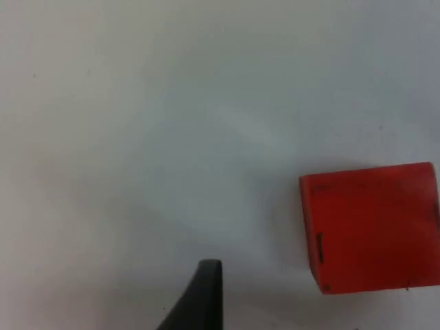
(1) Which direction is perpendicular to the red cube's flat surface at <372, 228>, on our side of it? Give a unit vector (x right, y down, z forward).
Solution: [-0.14, -0.07, -0.99]
